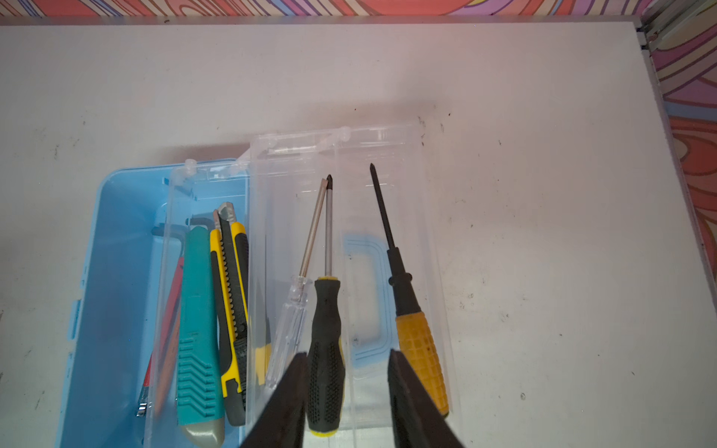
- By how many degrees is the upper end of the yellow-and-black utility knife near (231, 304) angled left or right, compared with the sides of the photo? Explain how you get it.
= Ends: upper (226, 202); lower (236, 427)
Result: 2 deg left
